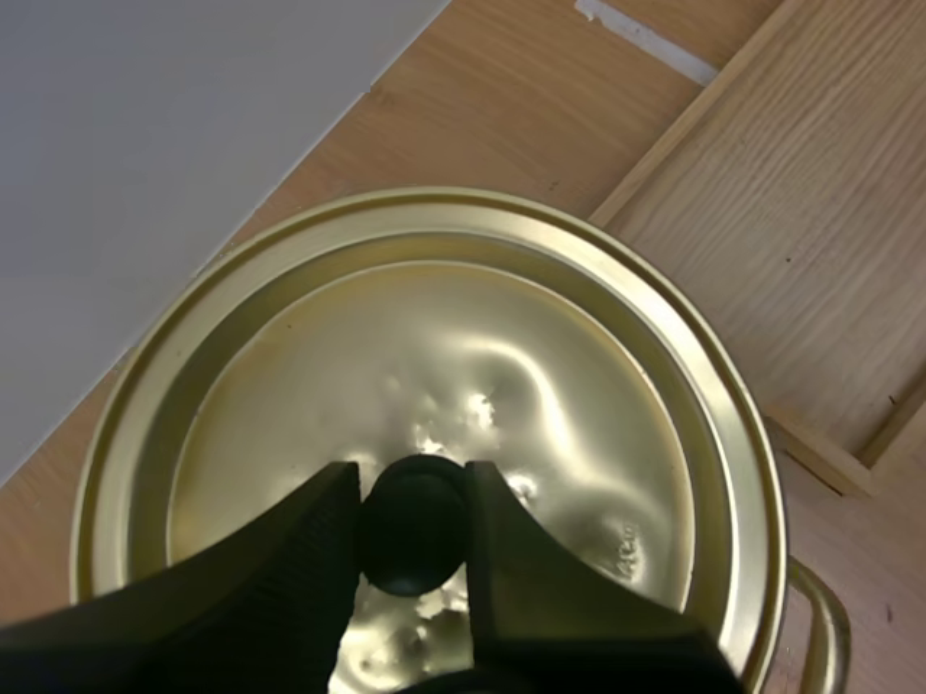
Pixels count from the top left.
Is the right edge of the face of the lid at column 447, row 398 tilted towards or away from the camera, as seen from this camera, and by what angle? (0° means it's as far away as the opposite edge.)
6 deg towards
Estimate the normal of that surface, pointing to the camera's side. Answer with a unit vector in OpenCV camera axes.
x=-0.07, y=-0.07, z=-1.00
